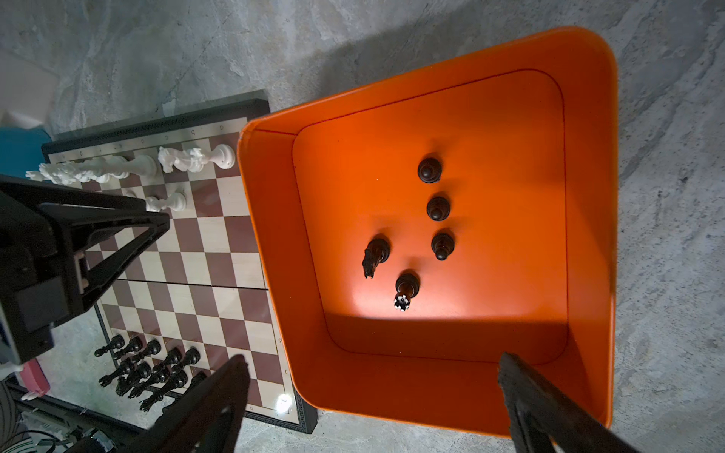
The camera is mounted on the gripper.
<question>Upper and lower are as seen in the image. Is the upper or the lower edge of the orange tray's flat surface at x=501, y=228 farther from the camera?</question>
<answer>lower</answer>
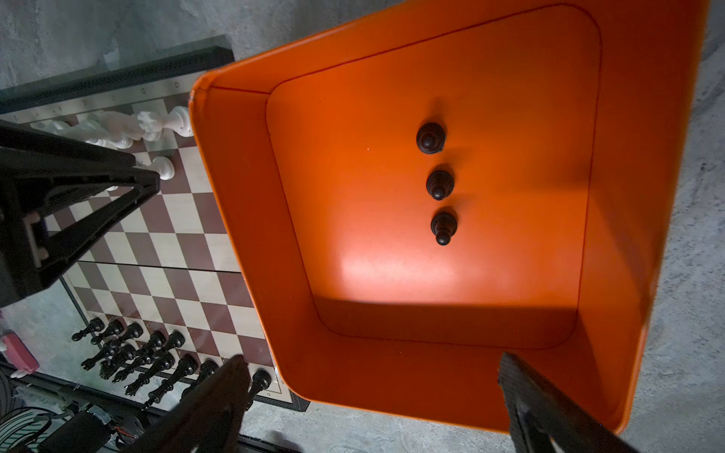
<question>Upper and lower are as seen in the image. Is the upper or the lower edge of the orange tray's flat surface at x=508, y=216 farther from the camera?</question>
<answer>lower</answer>
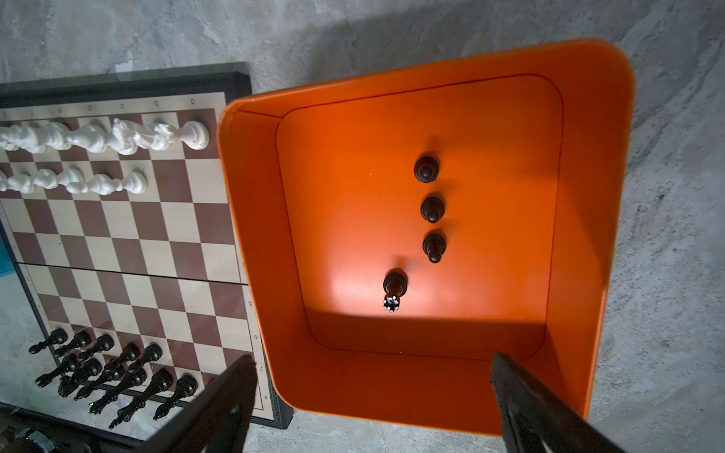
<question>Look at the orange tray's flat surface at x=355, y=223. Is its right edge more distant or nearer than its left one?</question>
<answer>nearer</answer>
